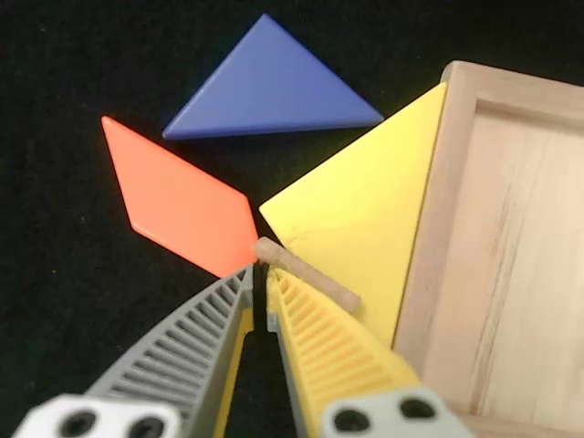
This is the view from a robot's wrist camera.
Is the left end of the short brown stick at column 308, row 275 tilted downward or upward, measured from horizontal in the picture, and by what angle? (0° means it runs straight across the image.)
Up by 31 deg
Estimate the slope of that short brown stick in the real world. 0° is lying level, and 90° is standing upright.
3 deg
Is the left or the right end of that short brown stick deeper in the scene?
Right
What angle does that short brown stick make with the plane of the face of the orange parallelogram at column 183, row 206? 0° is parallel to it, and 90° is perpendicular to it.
1 deg
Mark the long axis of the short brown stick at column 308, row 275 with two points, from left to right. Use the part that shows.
column 255, row 243 and column 364, row 308
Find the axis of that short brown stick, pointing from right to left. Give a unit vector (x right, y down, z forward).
[-0.85, -0.52, -0.09]
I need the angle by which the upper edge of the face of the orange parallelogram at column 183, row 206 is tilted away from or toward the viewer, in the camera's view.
0 deg
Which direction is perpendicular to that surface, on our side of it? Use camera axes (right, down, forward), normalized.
[0.06, 0.04, -1.00]
